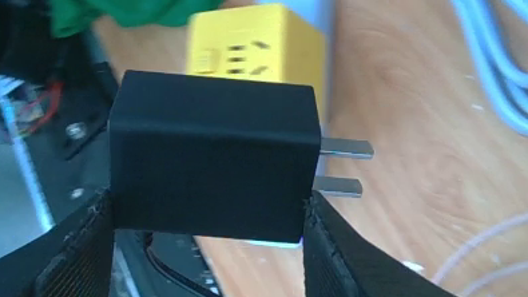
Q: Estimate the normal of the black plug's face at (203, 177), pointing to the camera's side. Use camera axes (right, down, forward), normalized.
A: (0.02, 0.55, -0.83)
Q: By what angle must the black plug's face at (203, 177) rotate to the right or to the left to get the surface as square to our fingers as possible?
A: turn it 1° right
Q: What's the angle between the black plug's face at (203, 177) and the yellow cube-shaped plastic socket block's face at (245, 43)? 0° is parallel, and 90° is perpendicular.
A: 49°
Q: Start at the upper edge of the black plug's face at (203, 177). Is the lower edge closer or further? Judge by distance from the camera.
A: further
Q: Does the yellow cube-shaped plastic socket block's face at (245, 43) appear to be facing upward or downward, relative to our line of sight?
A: up
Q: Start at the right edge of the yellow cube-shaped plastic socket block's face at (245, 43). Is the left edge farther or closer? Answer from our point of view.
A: farther
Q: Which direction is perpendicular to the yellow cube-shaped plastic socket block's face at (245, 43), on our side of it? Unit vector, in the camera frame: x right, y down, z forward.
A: (-0.46, -0.12, -0.88)
